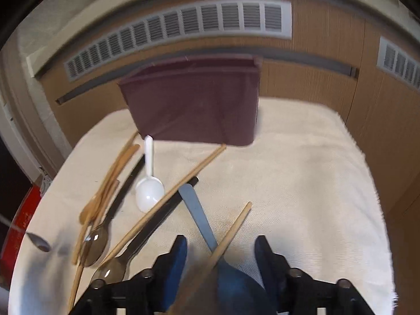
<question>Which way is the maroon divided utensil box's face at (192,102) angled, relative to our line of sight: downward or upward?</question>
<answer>downward</answer>
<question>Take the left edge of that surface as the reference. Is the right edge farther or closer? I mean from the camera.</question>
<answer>closer</answer>
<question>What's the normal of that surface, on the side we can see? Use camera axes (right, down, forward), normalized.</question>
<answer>[-0.28, 0.68, -0.68]</answer>
